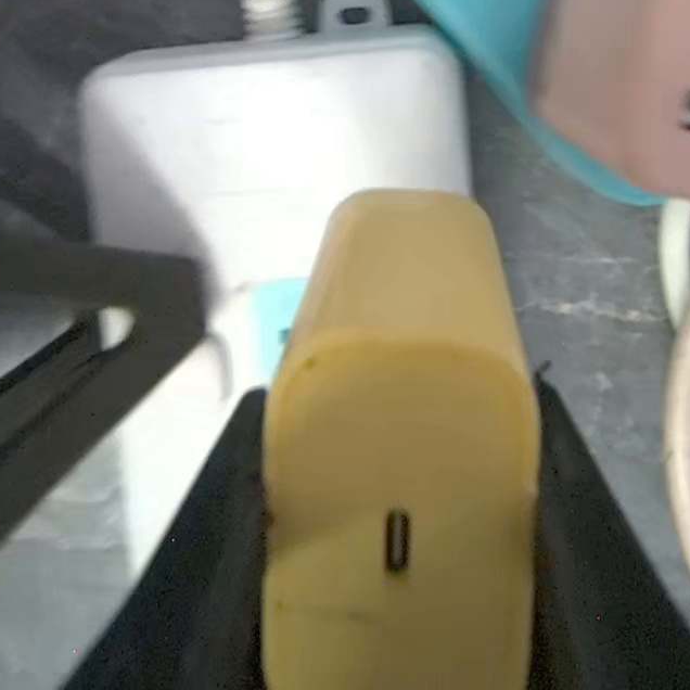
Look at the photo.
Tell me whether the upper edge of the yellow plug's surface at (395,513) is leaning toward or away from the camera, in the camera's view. toward the camera
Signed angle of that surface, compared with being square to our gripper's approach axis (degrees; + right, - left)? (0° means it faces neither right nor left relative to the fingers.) -2
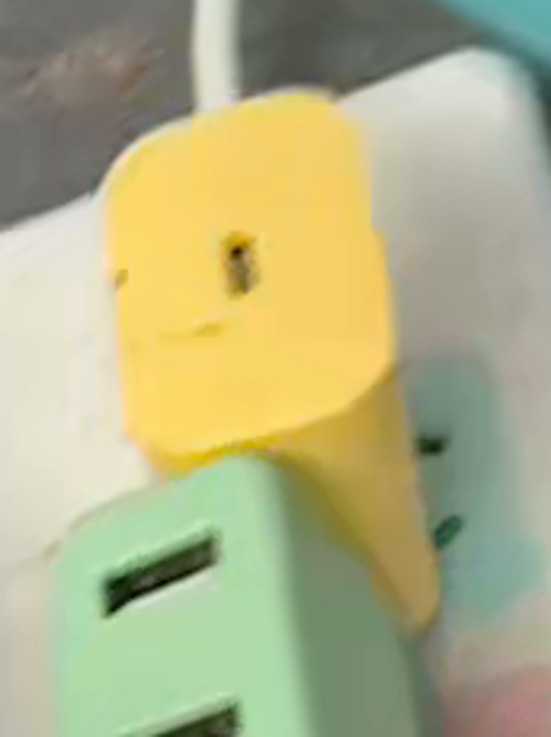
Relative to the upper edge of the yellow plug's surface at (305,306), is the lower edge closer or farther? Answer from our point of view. closer
